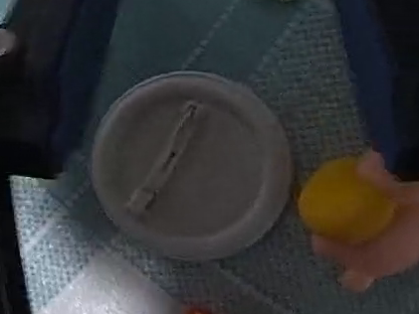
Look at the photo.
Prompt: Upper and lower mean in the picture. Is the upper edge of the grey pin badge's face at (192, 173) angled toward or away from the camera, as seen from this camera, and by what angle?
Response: 5° toward

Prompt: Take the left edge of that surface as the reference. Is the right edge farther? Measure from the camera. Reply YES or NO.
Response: NO

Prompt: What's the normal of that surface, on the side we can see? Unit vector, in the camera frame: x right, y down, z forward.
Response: (-0.24, 0.06, -0.97)

